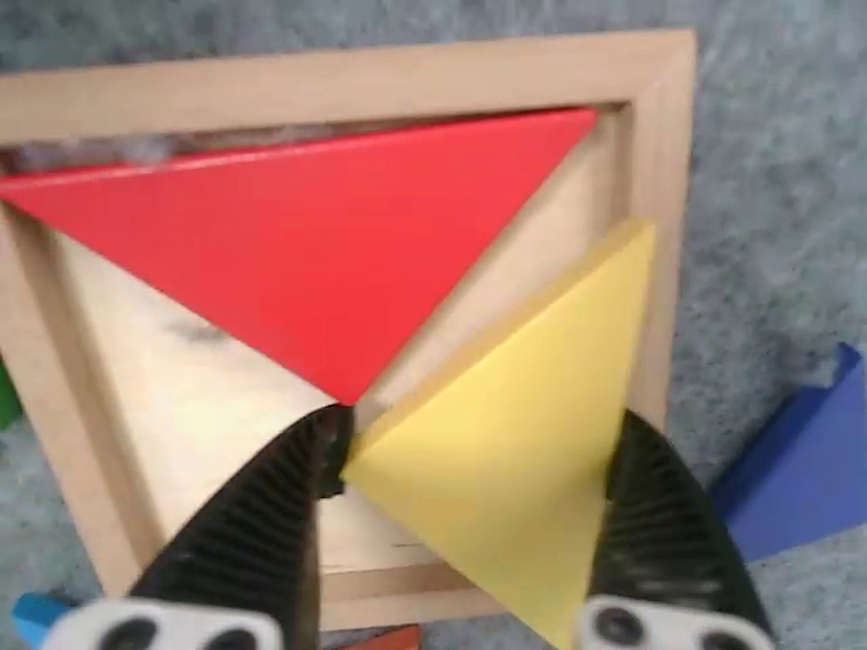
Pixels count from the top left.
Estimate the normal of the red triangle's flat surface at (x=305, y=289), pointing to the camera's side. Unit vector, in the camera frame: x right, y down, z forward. [0.09, 0.43, -0.90]
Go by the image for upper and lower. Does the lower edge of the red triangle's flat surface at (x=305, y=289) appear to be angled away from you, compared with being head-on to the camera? Yes.
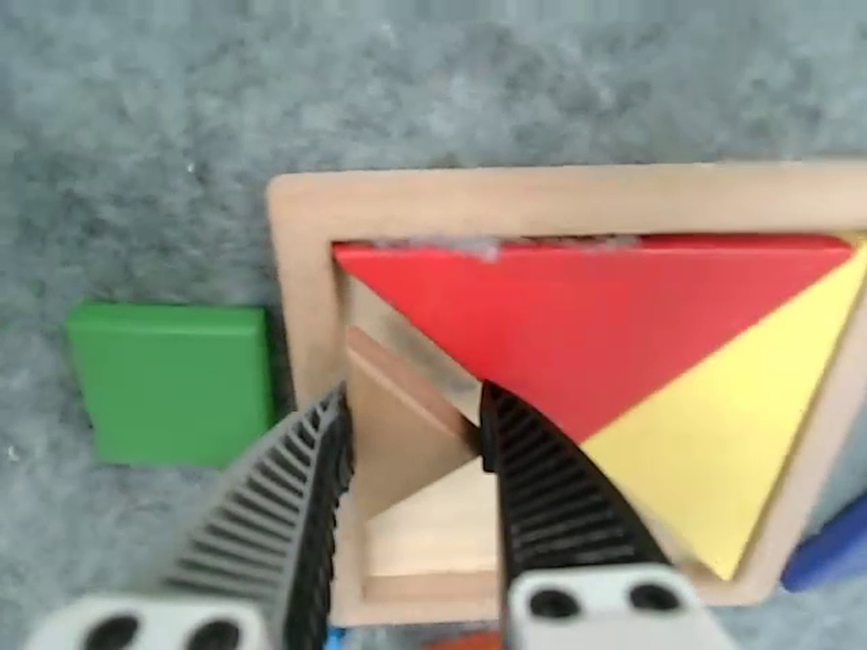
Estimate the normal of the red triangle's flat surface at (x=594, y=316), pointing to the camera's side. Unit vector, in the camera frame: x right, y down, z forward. [0.02, 0.49, -0.87]
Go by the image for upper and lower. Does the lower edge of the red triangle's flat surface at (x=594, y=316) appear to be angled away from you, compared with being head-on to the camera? Yes.
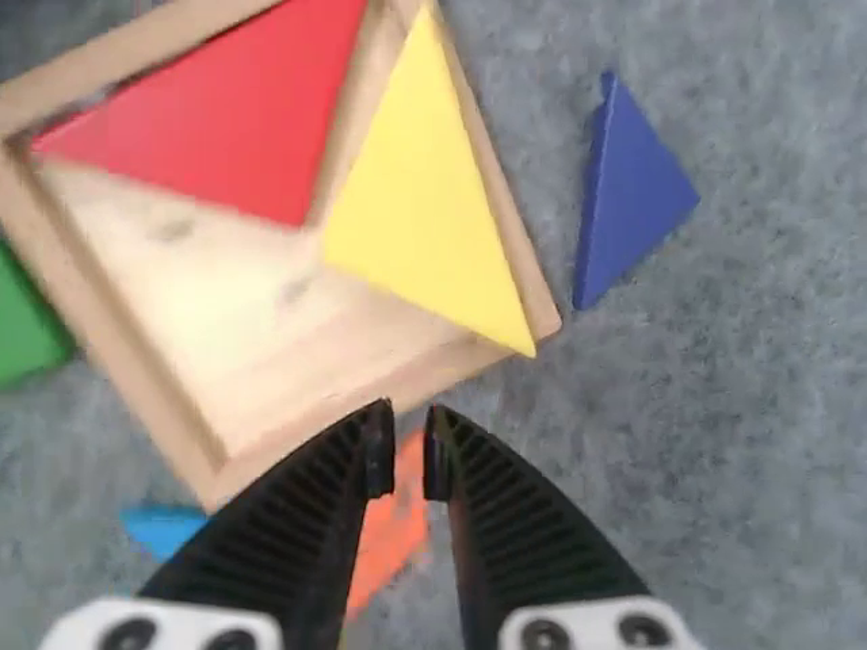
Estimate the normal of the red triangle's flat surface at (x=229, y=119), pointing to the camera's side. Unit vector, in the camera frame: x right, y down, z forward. [0.13, 0.28, -0.95]
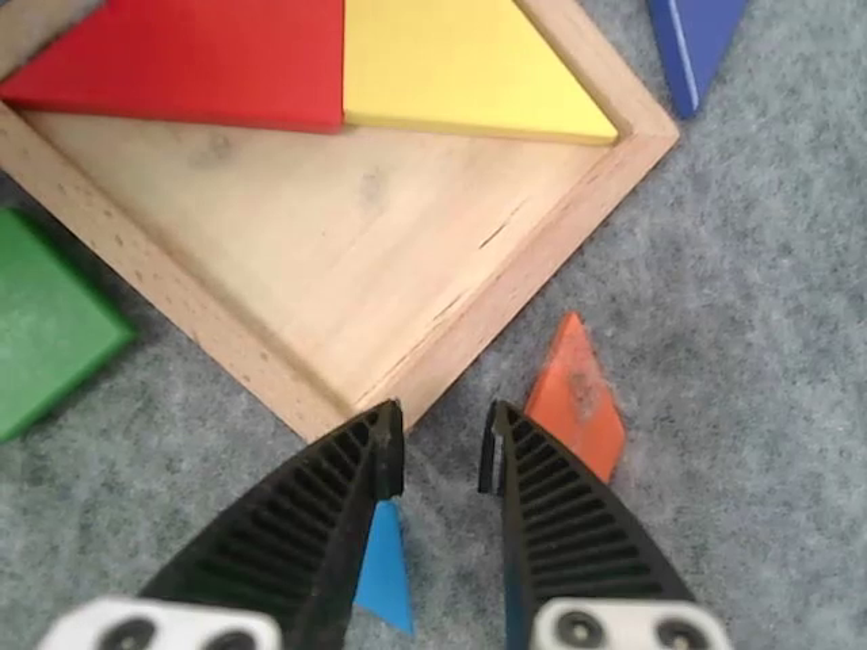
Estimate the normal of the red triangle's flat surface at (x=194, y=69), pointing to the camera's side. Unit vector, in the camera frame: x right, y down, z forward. [0.18, 0.02, -0.98]
